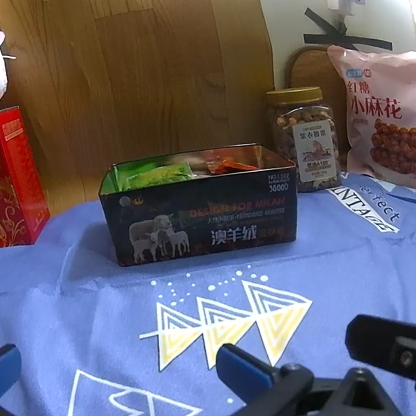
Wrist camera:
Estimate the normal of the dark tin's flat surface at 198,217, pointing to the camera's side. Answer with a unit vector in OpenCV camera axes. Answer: (0.18, 0.37, -0.91)
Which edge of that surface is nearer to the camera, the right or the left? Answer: left
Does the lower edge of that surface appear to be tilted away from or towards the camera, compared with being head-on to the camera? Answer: away
